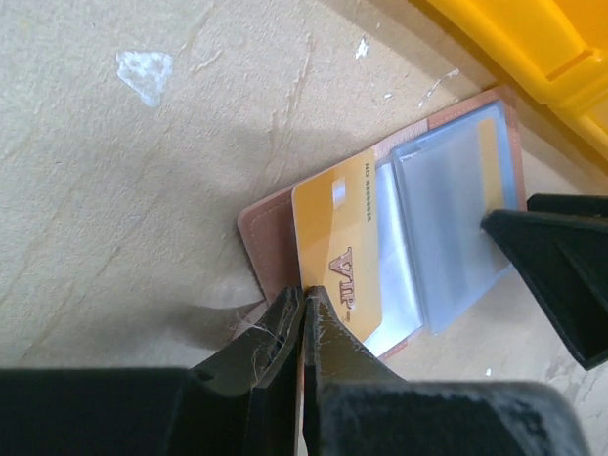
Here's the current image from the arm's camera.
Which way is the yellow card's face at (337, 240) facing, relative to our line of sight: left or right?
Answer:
Right.
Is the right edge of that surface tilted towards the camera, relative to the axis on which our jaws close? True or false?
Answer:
False.
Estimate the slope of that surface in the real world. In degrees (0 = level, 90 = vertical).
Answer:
12 degrees.
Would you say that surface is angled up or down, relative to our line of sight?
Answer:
Down.
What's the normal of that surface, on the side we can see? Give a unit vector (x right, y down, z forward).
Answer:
(0.64, 0.12, -0.76)
